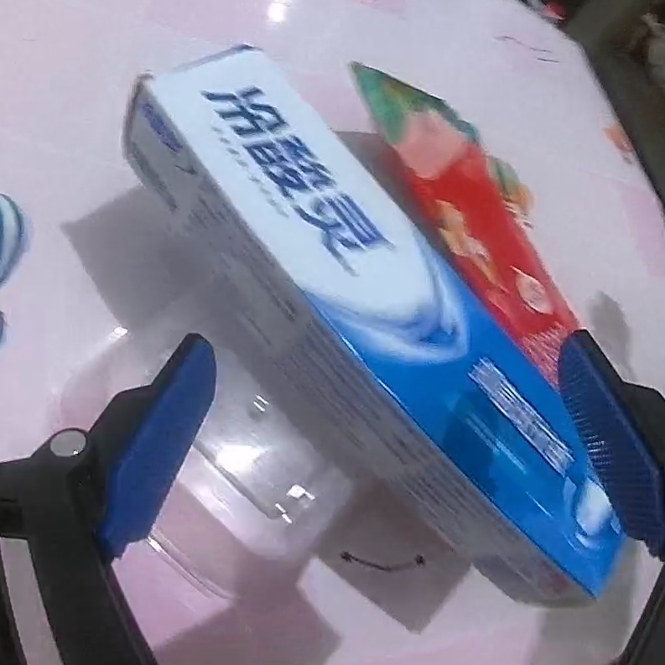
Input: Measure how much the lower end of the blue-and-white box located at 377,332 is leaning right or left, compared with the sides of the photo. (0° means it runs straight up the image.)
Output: 39° right
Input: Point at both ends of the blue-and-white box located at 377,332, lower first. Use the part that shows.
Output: 604,587 and 170,55
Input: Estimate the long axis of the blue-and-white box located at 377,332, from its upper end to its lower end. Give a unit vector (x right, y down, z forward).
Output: (0.62, 0.79, -0.05)
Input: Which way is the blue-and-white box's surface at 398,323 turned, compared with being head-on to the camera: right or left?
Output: right
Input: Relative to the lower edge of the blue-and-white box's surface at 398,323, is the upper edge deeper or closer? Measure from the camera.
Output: deeper
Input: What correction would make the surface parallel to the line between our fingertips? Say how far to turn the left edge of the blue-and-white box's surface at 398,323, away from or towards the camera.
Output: turn it 28° away from the camera
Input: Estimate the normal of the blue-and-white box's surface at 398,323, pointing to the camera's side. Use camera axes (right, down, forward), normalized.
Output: (0.40, -0.36, -0.84)
